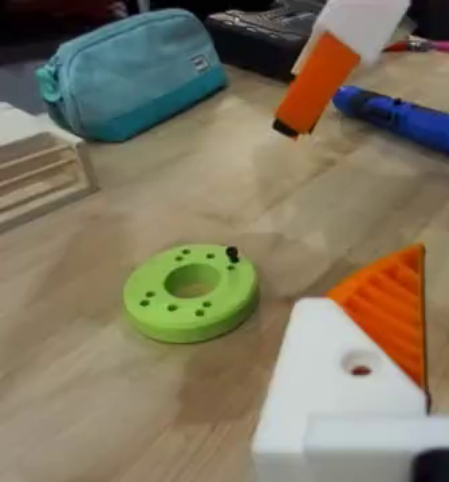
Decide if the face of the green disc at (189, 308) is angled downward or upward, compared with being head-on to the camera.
up
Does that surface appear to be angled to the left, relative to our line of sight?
yes
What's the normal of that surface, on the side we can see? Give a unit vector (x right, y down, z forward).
[-0.11, -0.78, -0.62]
